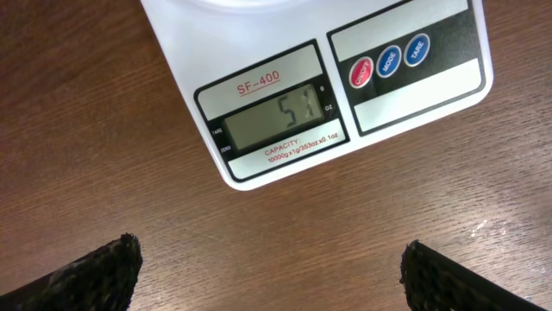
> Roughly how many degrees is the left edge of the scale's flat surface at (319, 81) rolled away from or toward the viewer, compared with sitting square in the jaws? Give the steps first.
Normal (right, down, forward): [-0.01, 0.27, -0.96]
Line between the fingertips: [1.00, 0.01, 0.00]
Result: Away by 1°
